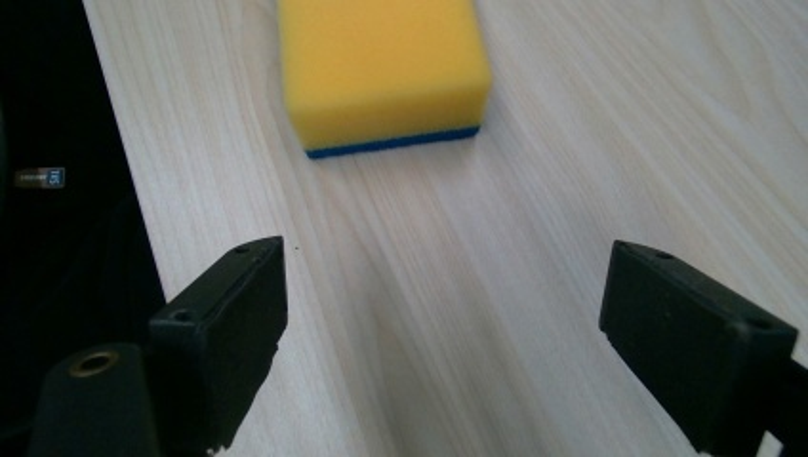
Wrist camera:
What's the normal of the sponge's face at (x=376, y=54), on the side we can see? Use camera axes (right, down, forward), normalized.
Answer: (-0.01, -0.27, -0.96)
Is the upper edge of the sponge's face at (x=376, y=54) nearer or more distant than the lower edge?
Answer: more distant
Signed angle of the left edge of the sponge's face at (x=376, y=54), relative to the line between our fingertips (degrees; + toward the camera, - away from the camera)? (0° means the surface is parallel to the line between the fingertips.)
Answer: -1
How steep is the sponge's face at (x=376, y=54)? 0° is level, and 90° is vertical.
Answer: 1°
